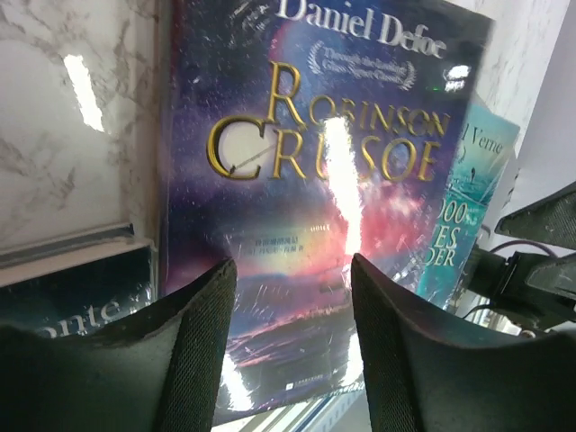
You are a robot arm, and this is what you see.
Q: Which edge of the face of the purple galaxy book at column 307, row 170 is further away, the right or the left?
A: Right.
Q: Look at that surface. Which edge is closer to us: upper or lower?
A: Upper.
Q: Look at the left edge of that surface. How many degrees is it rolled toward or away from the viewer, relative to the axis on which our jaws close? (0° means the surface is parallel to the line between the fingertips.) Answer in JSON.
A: {"direction": "toward", "degrees": 27}
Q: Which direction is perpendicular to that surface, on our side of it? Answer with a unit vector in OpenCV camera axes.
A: (0.44, 0.36, -0.82)
